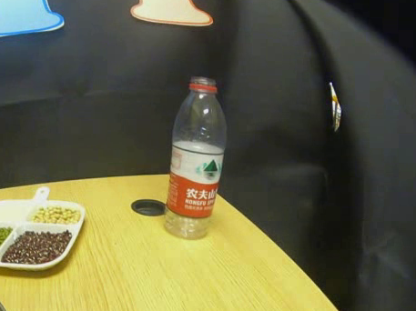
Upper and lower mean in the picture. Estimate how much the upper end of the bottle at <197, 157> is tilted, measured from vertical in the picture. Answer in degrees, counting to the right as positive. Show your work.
Ends: upper <204, 77>; lower <182, 237>
Result: 8
